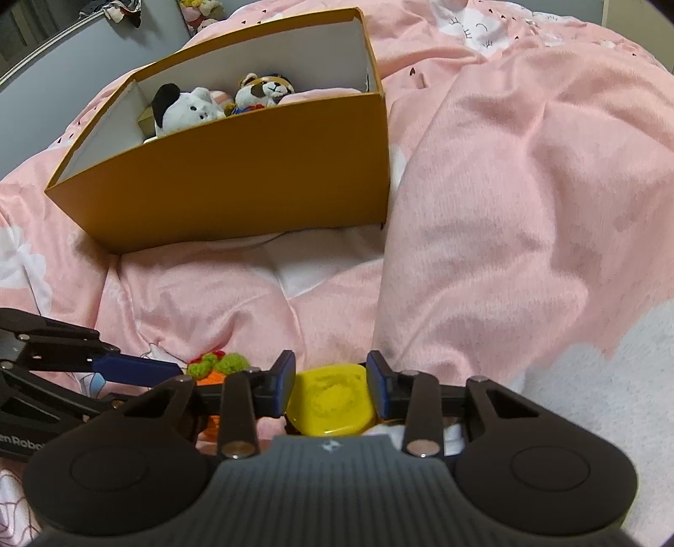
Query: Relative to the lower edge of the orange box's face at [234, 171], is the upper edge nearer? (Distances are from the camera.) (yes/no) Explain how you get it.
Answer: Normal (right, down, forward): x=0.00, y=0.88, z=-0.47
Result: yes
